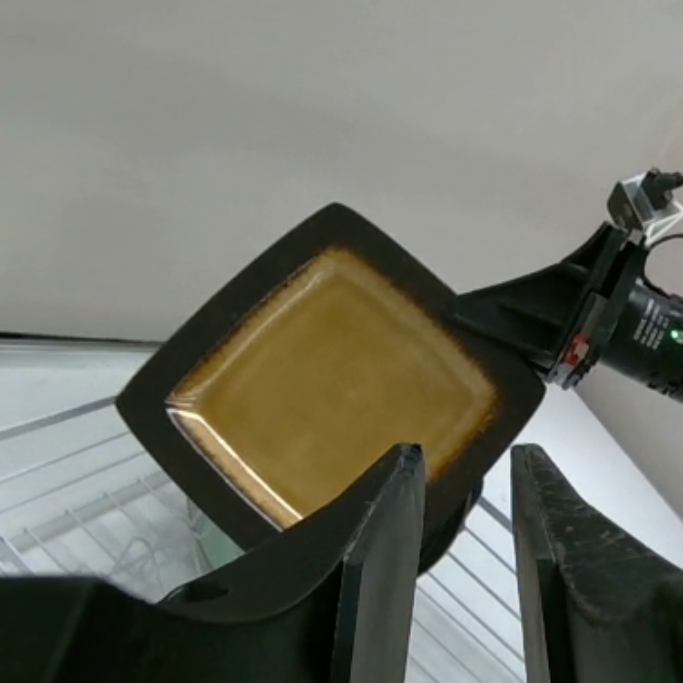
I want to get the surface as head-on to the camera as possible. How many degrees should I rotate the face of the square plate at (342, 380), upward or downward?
turn it 15° down
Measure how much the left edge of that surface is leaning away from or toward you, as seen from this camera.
3° away
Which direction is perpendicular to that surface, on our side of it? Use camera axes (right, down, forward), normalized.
(-0.05, -0.31, -0.95)
